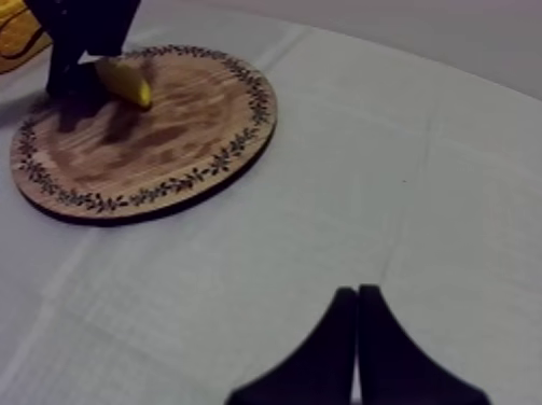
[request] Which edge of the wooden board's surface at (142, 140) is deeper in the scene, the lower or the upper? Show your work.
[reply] Normal (right, down, forward): [0.01, -0.69, -0.72]
Result: upper
